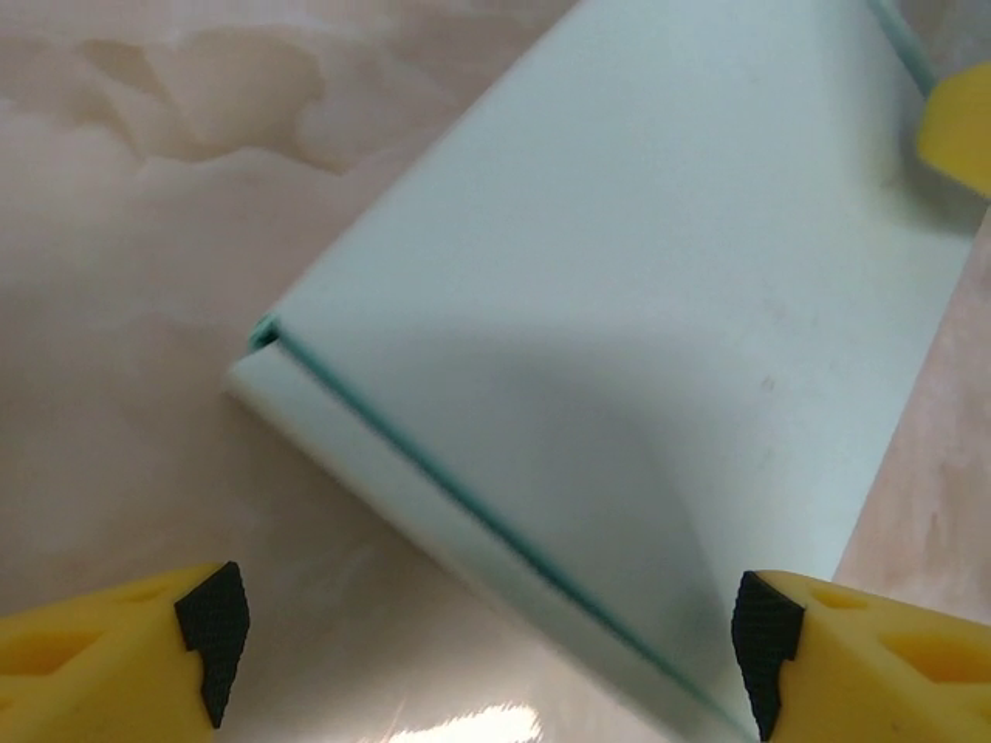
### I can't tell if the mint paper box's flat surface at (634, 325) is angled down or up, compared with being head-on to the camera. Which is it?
Up.

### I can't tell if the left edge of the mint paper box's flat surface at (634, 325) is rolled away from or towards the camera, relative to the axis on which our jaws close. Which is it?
Towards.

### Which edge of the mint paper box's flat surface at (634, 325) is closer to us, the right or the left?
Left.

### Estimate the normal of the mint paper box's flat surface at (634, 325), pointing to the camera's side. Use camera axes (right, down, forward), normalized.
(0.43, -0.09, -0.90)

